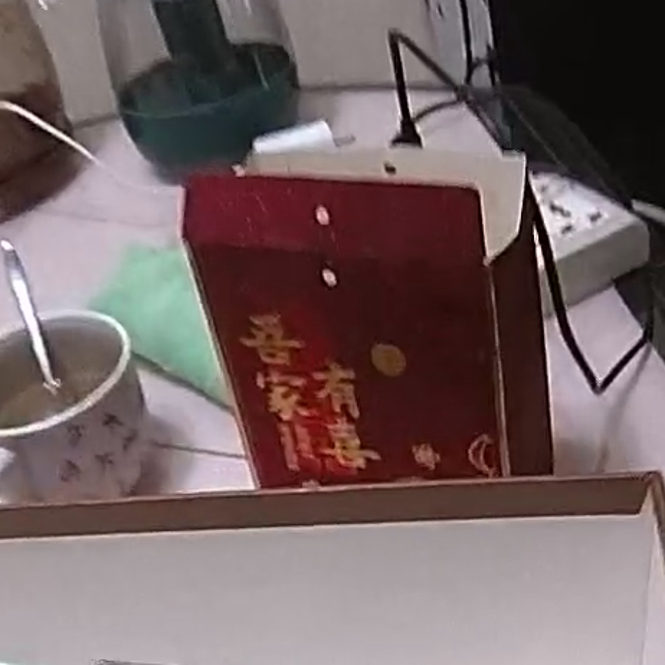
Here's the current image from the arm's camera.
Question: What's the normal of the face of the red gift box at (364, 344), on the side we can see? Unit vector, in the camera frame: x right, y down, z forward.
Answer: x=-0.35, y=0.58, z=-0.73

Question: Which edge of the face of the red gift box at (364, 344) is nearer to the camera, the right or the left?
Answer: The right edge

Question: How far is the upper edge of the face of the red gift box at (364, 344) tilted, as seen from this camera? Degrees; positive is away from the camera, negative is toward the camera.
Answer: -39

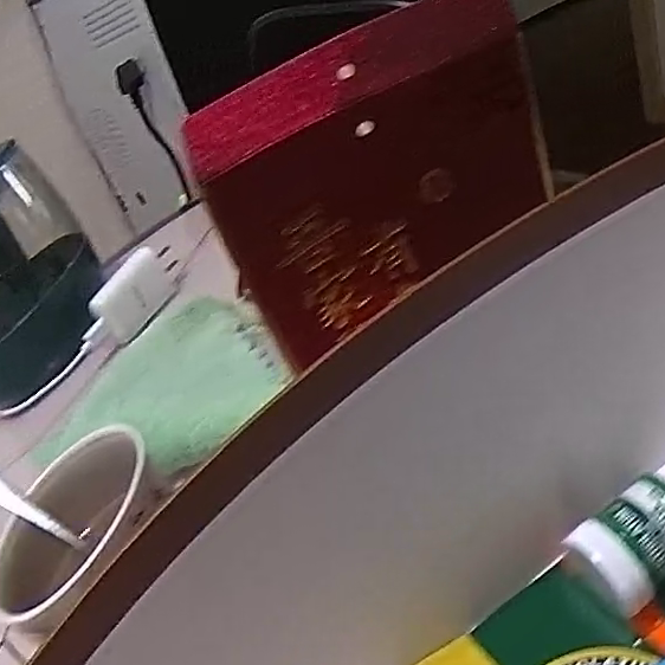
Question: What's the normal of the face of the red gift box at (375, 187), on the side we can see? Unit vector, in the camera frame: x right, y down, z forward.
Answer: x=0.18, y=0.46, z=-0.87

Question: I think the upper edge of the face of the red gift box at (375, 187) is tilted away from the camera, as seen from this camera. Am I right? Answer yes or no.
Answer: No

